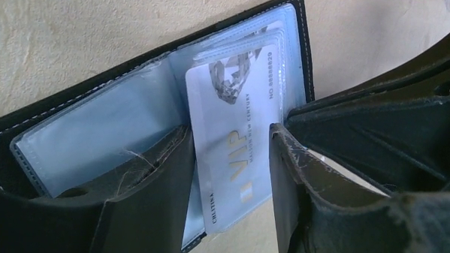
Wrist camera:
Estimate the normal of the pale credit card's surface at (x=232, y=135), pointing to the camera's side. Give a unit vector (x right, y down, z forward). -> [0.59, 0.32, -0.74]
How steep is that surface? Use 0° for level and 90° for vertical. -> 1°
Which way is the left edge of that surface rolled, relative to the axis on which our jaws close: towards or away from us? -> towards
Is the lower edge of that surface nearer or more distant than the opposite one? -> more distant
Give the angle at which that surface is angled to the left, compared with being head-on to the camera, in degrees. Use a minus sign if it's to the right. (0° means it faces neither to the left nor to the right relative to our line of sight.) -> -40
